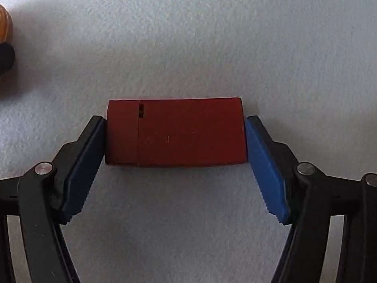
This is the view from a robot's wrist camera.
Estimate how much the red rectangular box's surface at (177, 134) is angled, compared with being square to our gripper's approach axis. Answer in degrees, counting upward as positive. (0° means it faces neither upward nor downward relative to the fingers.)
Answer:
43
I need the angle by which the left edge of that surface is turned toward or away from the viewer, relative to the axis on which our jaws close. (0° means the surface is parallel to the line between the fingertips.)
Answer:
away from the viewer by 1°
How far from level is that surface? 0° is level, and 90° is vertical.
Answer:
2°
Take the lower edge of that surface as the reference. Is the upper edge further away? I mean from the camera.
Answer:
yep
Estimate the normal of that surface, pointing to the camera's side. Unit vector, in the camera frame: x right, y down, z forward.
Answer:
x=0.03, y=-0.14, z=-0.99
